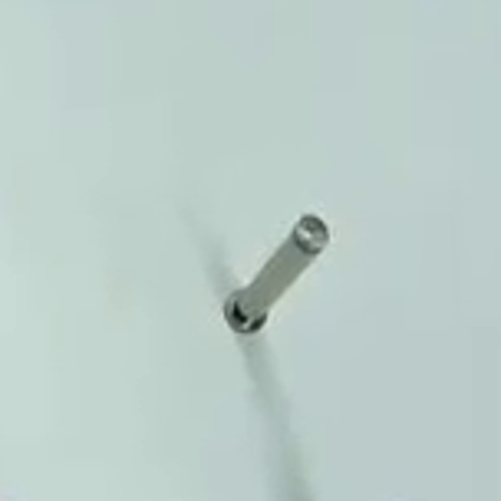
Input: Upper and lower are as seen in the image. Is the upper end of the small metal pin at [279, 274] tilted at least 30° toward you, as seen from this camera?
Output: yes
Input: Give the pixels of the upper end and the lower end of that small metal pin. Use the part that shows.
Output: [323, 221] and [232, 325]
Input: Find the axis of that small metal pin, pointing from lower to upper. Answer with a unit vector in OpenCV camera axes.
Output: (0.38, -0.47, -0.79)
